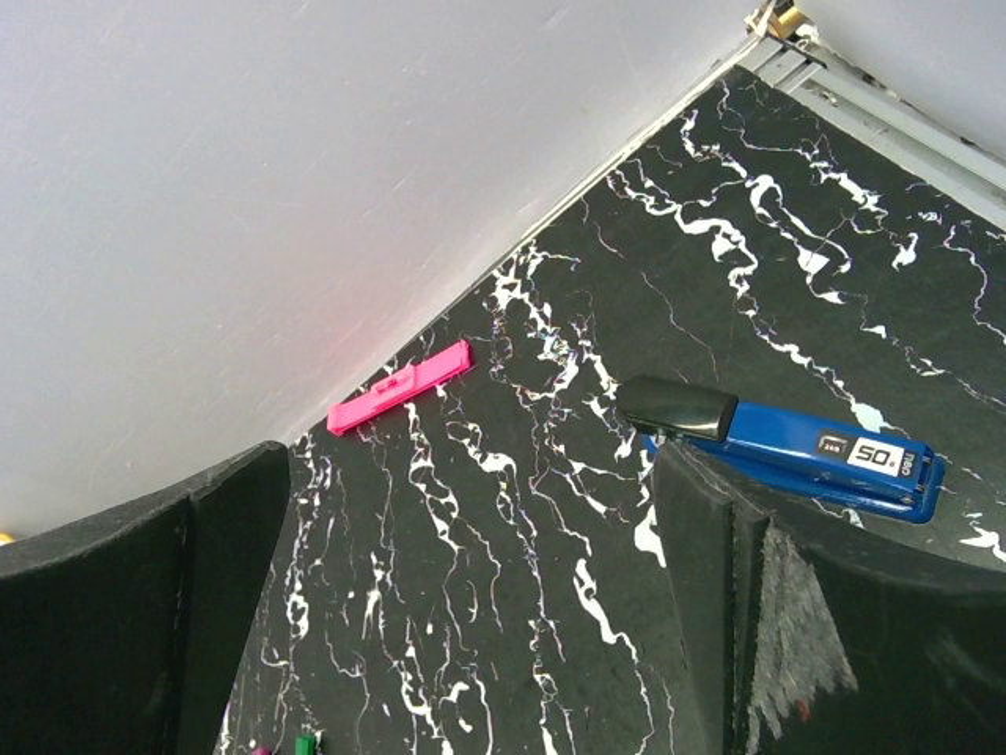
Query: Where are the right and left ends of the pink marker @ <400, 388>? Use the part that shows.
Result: <473, 350> and <326, 427>
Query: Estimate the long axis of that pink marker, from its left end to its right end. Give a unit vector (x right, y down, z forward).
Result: (0.83, -0.40, -0.39)
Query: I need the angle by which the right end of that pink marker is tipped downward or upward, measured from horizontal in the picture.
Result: up by 27 degrees
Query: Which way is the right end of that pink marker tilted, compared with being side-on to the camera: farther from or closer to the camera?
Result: closer
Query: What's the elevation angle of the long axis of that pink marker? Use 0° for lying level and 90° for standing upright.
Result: 2 degrees
